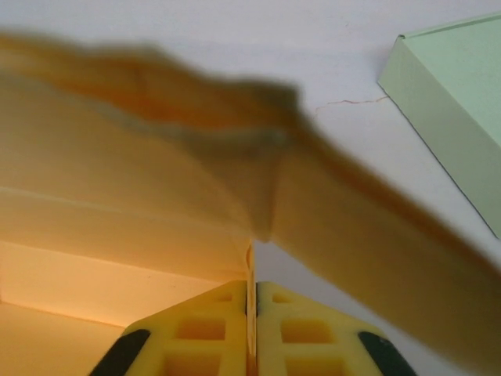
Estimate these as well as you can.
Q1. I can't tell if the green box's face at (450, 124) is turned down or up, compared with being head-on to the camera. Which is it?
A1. down

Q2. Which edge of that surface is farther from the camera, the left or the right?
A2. left

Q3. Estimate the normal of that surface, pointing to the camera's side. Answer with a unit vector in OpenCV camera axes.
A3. (-0.95, 0.25, -0.17)

